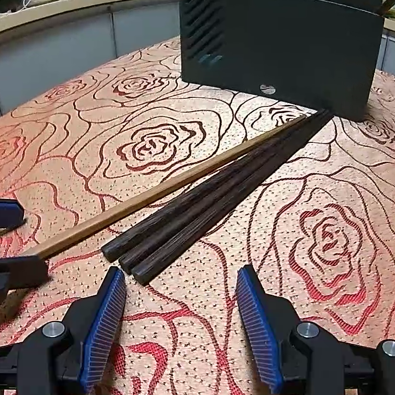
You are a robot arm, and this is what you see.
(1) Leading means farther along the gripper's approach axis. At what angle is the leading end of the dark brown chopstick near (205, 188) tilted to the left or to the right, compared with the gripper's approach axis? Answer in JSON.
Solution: {"direction": "right", "degrees": 49}
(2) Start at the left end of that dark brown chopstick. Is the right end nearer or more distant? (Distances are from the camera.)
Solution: more distant
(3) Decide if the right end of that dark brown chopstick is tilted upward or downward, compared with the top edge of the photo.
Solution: up
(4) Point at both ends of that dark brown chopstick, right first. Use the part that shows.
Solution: (305, 120) and (104, 255)
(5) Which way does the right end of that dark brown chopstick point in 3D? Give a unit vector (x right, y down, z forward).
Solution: x=0.69, y=-0.47, z=0.56
